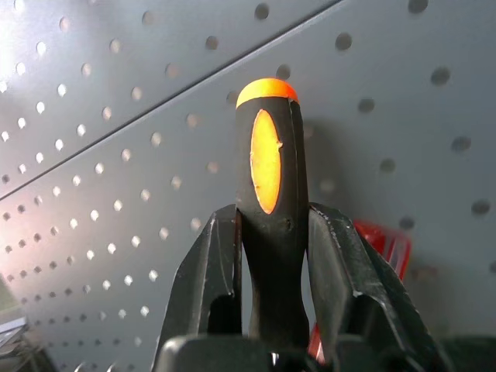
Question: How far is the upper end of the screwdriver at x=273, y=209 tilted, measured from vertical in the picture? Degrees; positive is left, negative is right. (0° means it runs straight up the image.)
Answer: 3

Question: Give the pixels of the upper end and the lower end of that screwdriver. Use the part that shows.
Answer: x=267, y=78 and x=279, y=348

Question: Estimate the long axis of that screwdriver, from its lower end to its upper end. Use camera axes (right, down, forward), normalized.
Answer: [-0.05, -1.00, -0.03]

